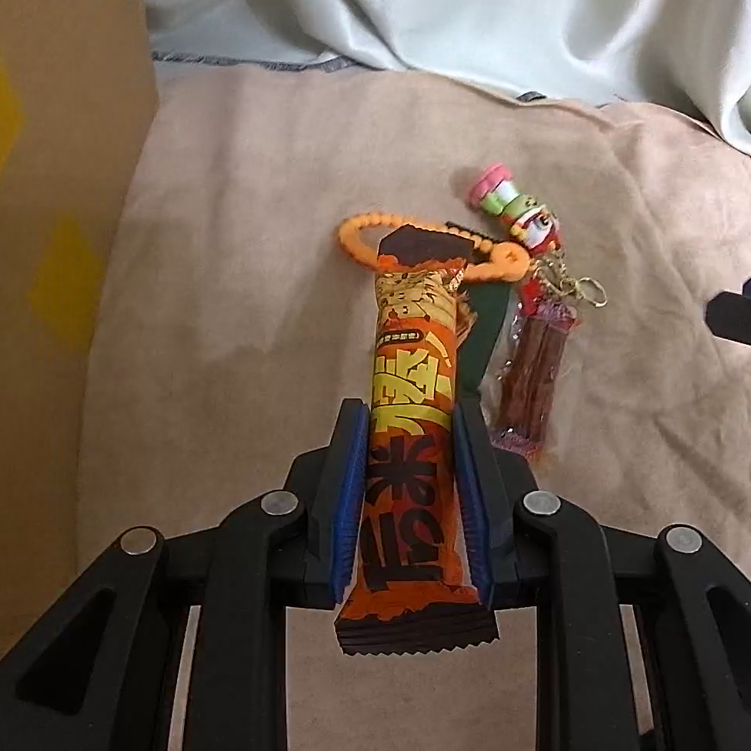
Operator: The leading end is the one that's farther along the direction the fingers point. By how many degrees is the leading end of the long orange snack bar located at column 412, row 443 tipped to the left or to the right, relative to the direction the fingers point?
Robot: 2° to the right.
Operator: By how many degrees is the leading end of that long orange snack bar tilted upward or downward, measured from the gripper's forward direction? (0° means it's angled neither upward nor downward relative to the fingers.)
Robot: 31° upward.
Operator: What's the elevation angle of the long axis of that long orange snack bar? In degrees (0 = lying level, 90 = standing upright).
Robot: 15°.
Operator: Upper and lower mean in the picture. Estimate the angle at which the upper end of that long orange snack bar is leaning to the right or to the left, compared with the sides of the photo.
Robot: 1° to the right.
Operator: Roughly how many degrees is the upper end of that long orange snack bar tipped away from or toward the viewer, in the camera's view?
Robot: 31° away from the viewer.
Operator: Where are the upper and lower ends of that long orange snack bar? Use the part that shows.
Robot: column 415, row 227 and column 408, row 656
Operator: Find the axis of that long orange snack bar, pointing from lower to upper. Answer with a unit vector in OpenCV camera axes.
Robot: x=0.06, y=-0.84, z=0.54
